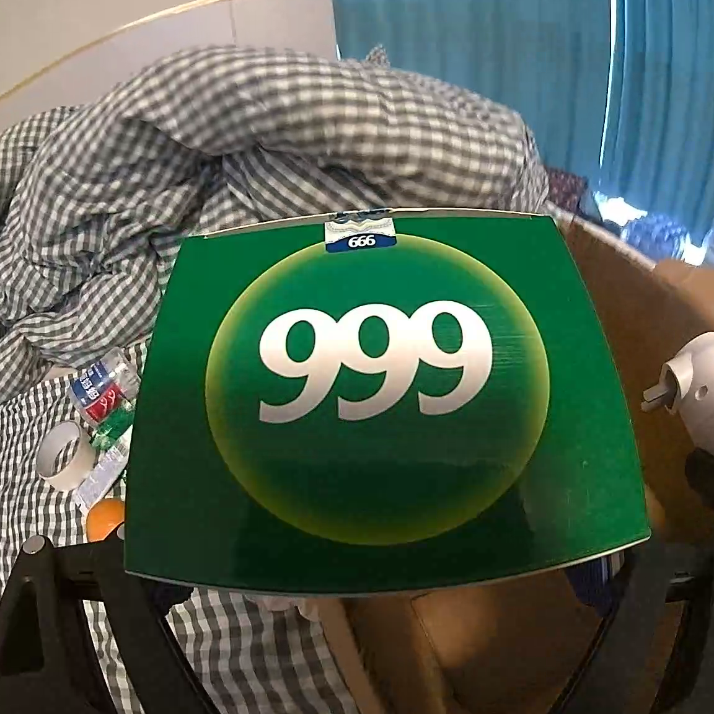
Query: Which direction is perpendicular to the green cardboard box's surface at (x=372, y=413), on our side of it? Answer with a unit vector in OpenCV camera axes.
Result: (-0.08, -0.46, -0.89)
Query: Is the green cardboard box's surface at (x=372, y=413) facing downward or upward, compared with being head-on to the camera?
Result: upward
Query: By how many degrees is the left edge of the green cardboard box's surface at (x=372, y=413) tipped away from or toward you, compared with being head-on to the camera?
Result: away from me by 3°
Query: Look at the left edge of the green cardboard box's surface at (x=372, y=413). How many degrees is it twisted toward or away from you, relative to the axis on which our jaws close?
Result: away from me by 2°
